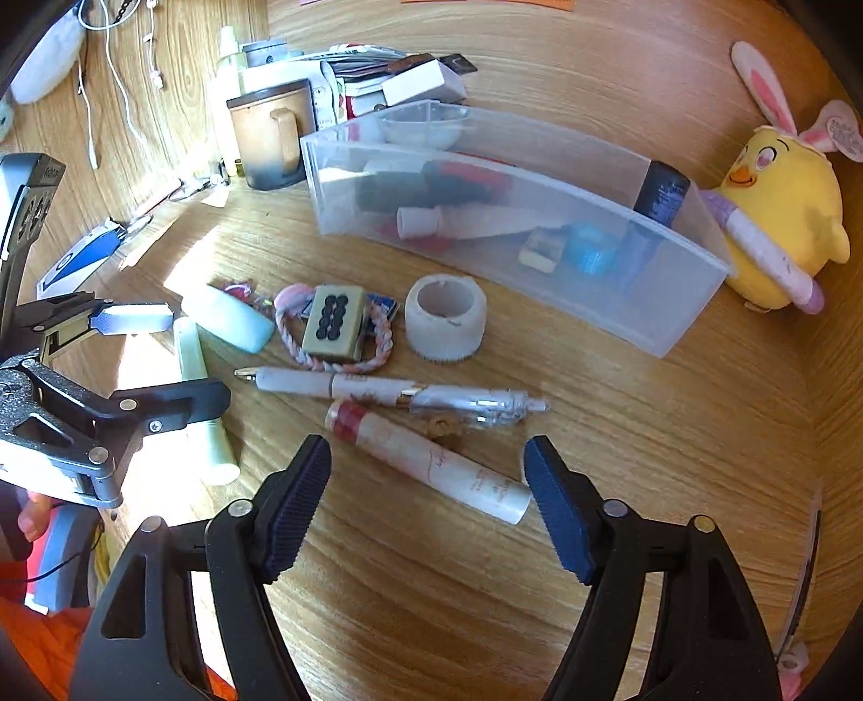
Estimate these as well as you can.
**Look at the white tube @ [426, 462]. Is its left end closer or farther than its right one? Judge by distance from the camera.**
farther

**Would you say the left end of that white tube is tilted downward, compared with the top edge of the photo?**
no

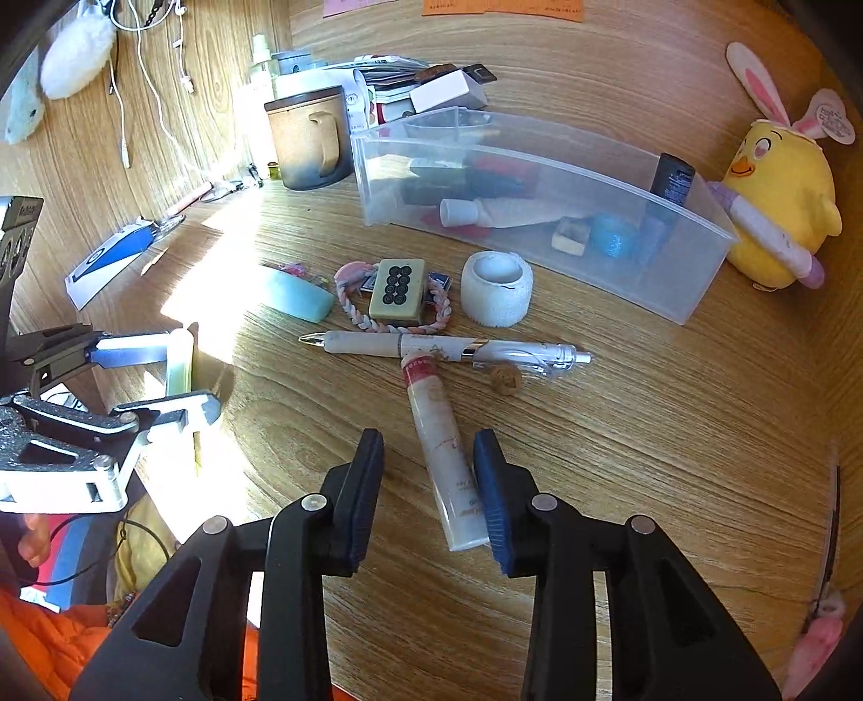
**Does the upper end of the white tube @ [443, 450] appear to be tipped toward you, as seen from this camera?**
no

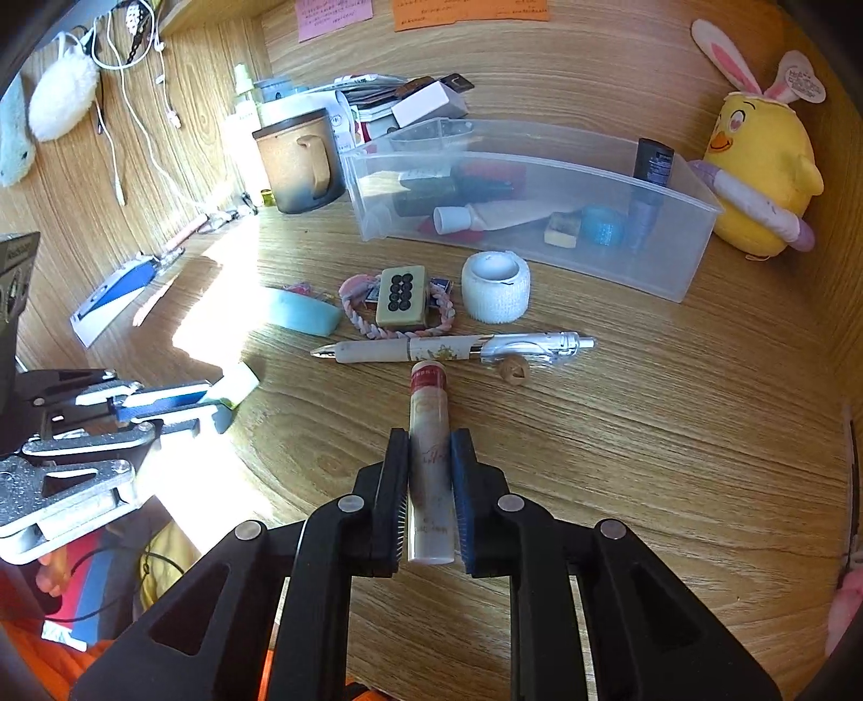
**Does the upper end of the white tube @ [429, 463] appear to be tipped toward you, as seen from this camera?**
no

